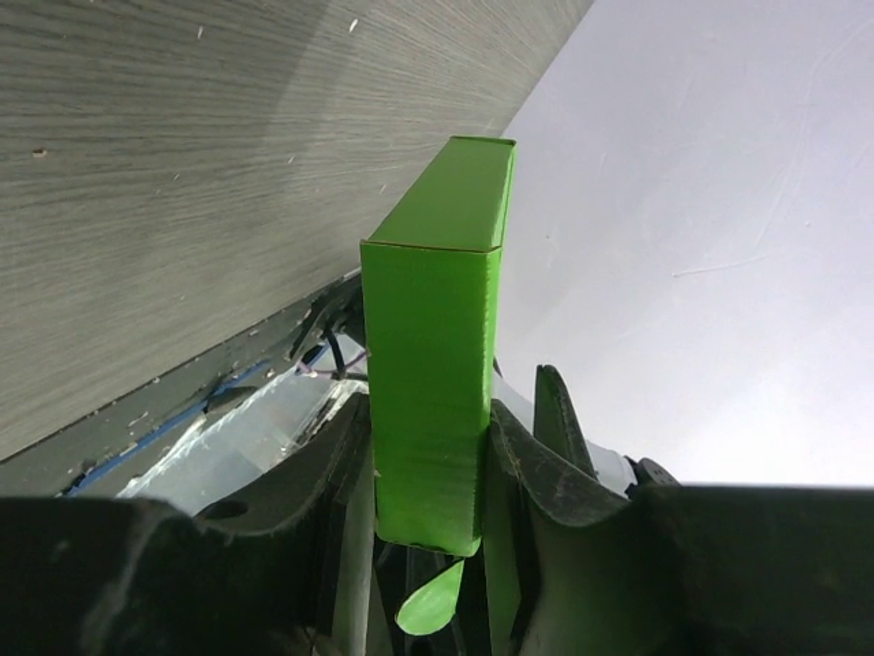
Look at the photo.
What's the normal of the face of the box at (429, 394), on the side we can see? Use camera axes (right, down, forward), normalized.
[-0.13, 0.44, -0.89]

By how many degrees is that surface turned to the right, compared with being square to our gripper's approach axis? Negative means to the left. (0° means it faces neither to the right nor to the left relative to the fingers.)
-9

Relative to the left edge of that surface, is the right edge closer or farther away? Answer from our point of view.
closer

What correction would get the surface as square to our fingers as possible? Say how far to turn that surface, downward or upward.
turn it down by 23°

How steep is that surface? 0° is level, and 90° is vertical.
80°

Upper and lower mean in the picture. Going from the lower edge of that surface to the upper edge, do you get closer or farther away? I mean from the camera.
closer

